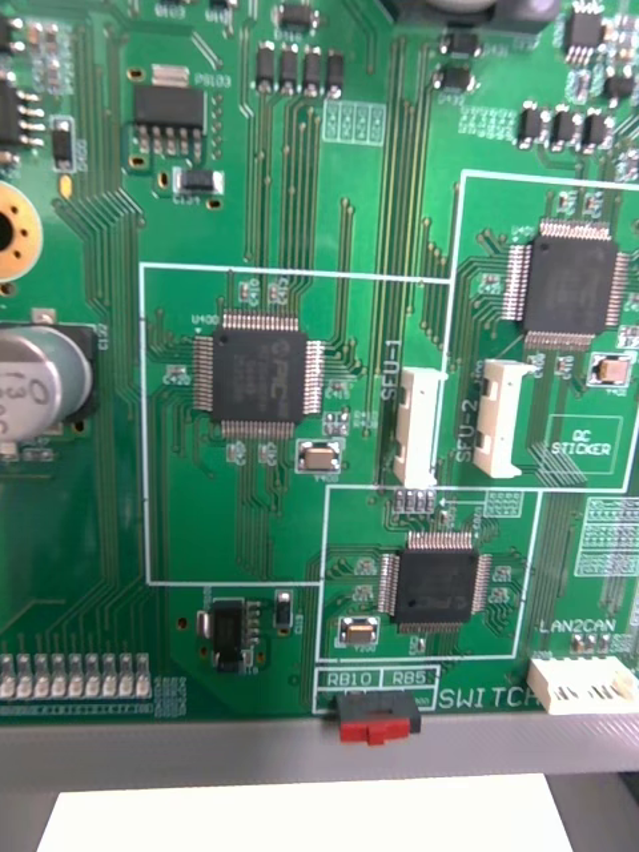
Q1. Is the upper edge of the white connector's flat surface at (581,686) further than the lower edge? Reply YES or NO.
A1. YES

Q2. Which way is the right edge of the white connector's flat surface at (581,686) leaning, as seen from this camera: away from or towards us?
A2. Away.

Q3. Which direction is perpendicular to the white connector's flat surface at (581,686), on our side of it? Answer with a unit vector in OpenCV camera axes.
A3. (0.18, -0.75, -0.63)

